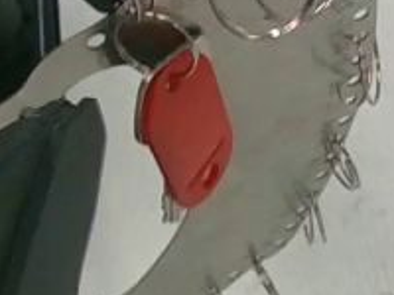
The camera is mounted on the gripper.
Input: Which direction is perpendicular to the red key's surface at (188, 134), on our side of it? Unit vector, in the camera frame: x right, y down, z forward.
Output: x=0.47, y=0.63, z=-0.61
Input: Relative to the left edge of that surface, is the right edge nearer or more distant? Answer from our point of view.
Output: more distant
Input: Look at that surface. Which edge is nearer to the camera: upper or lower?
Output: the upper edge
